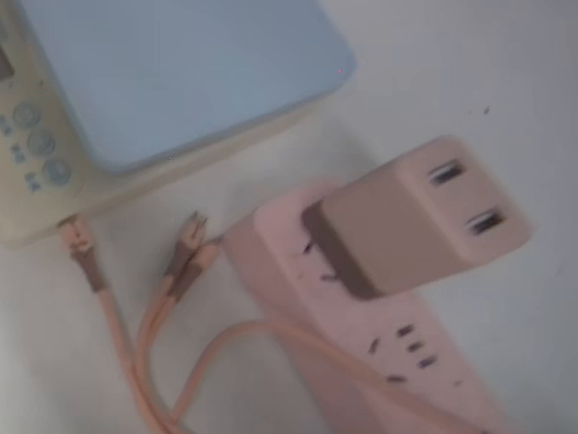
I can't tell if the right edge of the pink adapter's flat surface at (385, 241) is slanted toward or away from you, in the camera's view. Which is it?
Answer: toward
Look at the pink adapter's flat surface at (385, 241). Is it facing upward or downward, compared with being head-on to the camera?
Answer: down
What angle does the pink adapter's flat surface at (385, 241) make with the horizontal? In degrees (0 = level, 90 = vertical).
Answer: 89°
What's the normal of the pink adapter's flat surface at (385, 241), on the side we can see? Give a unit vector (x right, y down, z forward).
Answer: x=-0.64, y=0.36, z=-0.67
